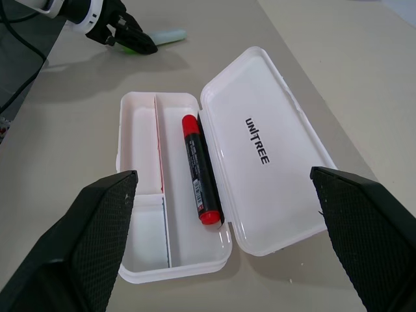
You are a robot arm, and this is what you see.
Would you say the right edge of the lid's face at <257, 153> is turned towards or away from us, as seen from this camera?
Towards us
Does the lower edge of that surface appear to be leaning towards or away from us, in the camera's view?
Towards us
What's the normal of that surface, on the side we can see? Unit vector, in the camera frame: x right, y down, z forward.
[-0.68, -0.31, -0.66]
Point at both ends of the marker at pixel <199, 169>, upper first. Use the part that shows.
<187, 115> and <210, 224>
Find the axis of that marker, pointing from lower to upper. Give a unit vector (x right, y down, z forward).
[-0.19, -0.79, 0.59]
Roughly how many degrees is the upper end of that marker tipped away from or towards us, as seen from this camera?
35° away from us
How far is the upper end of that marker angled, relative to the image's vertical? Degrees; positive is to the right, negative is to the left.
-12
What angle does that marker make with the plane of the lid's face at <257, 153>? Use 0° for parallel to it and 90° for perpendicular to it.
1°
